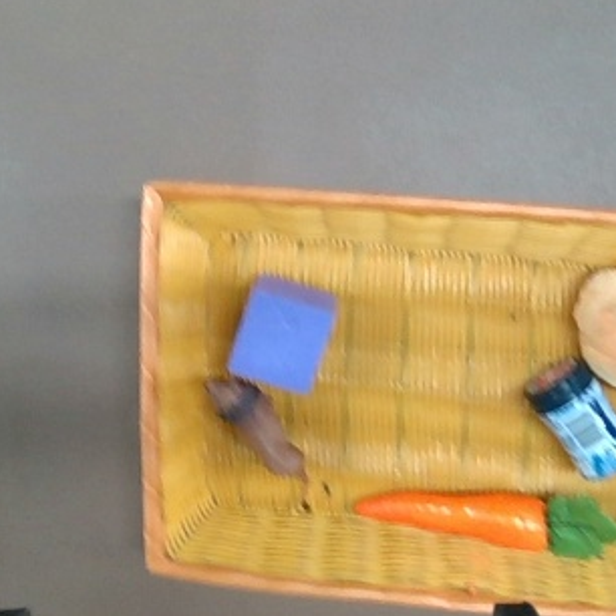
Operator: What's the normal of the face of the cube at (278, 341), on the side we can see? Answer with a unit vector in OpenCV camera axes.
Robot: [-0.08, 0.15, -0.99]
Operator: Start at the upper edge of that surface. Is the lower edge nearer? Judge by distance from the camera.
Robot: no
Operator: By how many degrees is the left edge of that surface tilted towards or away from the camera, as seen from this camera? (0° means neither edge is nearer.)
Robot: 7° away
